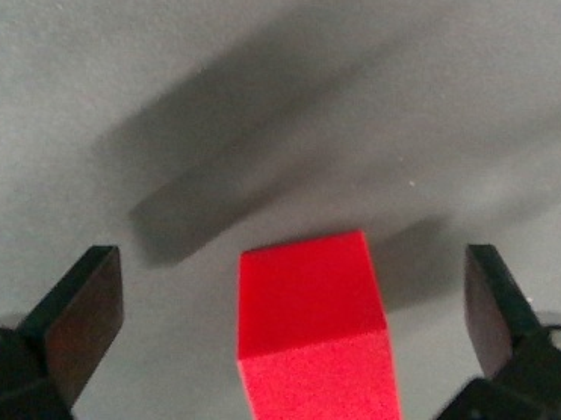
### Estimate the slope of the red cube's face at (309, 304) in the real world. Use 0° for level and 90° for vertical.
90°

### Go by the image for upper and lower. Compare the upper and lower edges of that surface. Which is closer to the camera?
lower

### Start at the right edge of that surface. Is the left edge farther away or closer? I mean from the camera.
farther away

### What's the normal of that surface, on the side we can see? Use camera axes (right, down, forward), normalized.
[-0.20, -0.79, -0.58]

